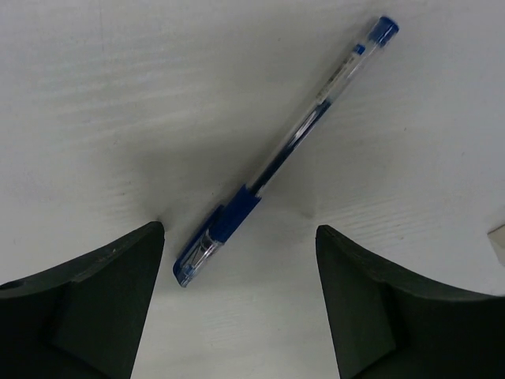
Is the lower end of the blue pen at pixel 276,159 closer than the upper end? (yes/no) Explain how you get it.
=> Ends: lower 176,281; upper 391,19
Axis, upper to lower (right, down, forward): [-0.61, 0.73, 0.31]
Result: No.
